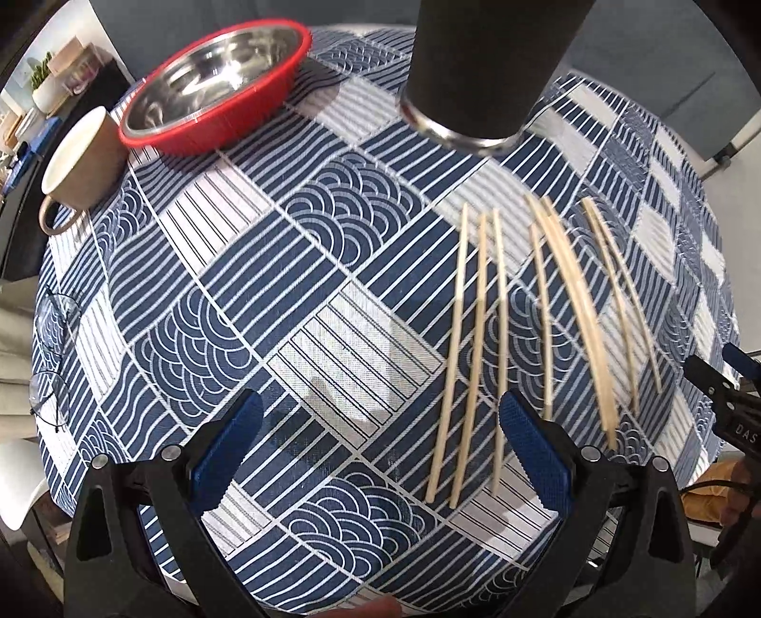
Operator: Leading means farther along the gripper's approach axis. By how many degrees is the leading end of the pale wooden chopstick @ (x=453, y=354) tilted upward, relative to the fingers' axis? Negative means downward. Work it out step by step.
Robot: Ends: upper (x=463, y=203); lower (x=428, y=503)
Axis, lower to upper (right, down, forward): [0.14, -0.97, 0.21]
Fingers: [-0.02, -0.26, 0.97]
Result: 63
